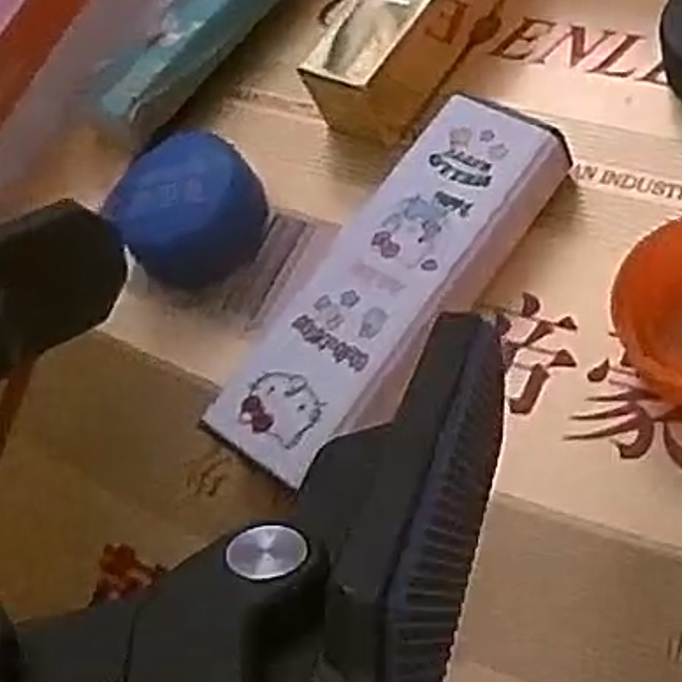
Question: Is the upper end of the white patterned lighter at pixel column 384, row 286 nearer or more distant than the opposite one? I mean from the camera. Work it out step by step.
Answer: Ends: upper column 524, row 108; lower column 248, row 464
Axis, lower to upper (right, down, forward): [0.61, -0.78, 0.13]
Result: more distant

